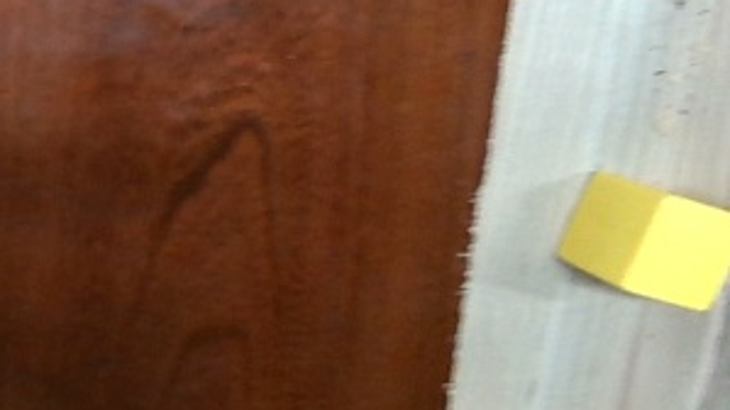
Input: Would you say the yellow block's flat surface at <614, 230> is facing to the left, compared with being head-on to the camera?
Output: yes
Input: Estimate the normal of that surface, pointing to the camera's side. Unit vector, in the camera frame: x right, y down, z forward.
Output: (-0.83, -0.25, -0.50)
